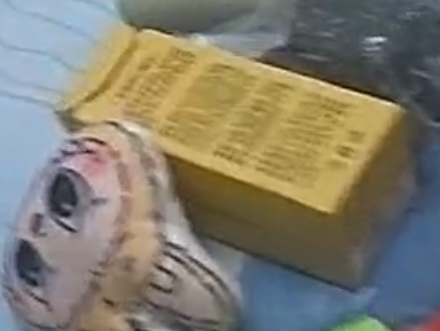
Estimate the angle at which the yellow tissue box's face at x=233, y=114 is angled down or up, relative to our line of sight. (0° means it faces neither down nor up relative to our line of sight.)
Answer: 41 degrees up.
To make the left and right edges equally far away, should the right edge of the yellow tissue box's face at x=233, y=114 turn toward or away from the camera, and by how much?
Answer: Turn it 16 degrees away from the camera.
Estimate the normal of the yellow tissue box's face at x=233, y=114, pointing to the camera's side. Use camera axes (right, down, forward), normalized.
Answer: (-0.22, -0.61, -0.76)
